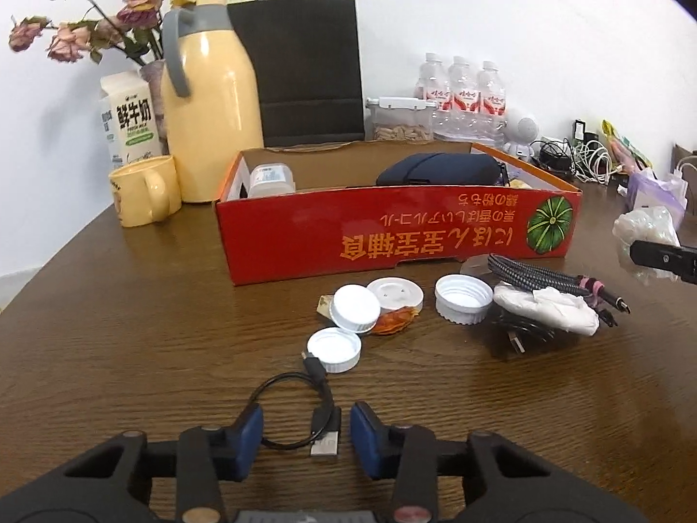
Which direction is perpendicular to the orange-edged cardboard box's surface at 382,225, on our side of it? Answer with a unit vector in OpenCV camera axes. [0.20, 0.51, -0.84]
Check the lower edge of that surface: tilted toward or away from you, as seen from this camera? away
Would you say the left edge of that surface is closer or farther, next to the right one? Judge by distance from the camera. closer
